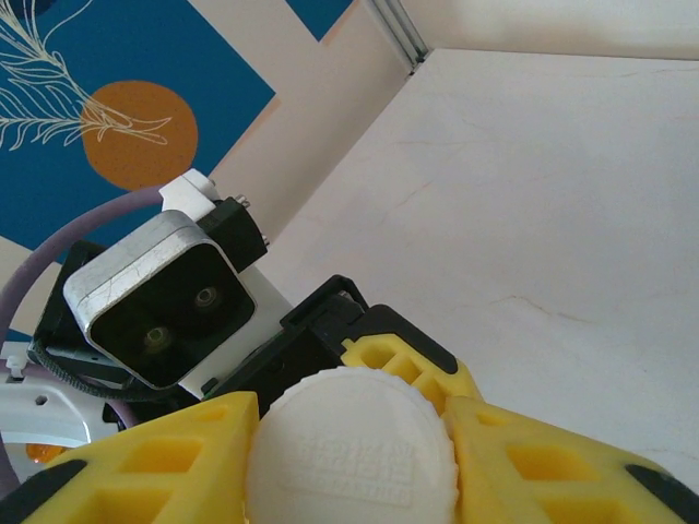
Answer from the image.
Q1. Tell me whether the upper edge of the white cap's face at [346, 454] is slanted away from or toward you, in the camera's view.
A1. Away

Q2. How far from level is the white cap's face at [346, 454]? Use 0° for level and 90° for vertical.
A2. 29°

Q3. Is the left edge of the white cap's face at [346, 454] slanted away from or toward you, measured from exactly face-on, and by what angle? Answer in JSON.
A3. {"direction": "away", "degrees": 7}

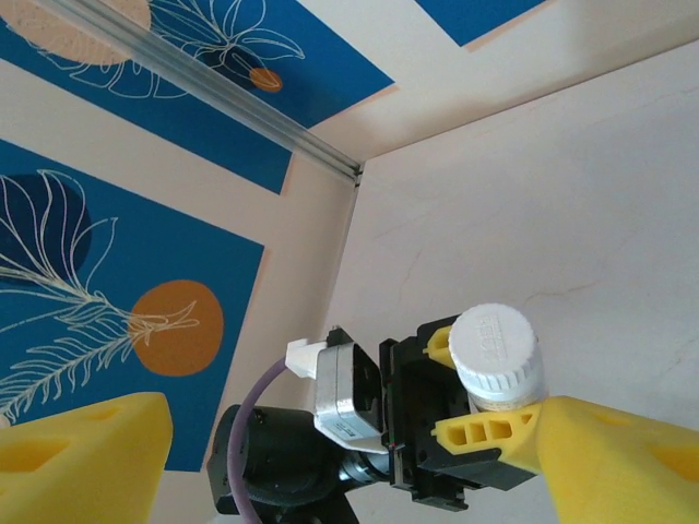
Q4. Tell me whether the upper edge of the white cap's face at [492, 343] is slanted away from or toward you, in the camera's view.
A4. Away

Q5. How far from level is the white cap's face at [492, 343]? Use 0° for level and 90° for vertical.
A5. 29°

